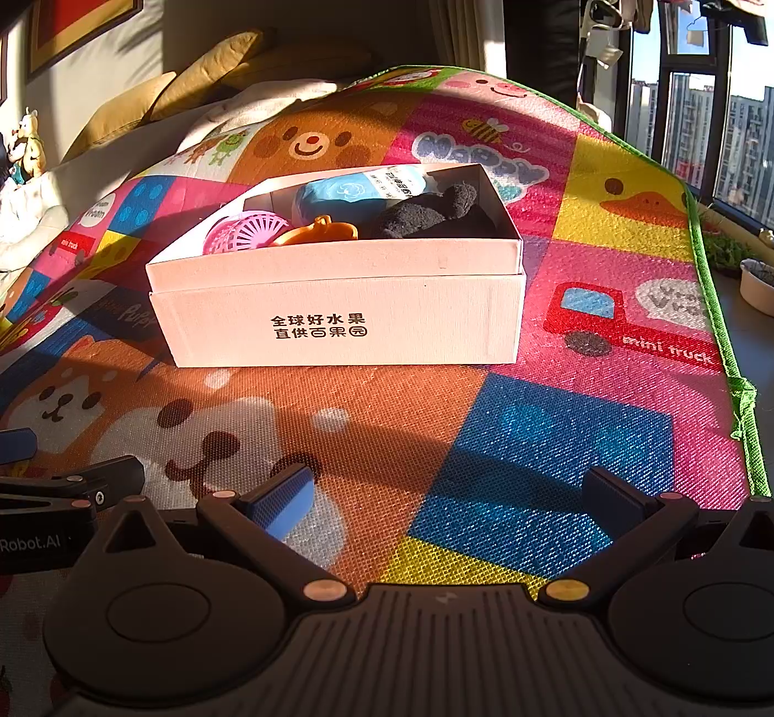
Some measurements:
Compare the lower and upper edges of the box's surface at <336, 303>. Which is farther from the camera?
lower
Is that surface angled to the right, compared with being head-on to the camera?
no
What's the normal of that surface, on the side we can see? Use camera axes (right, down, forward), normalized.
(-0.10, 0.57, -0.82)
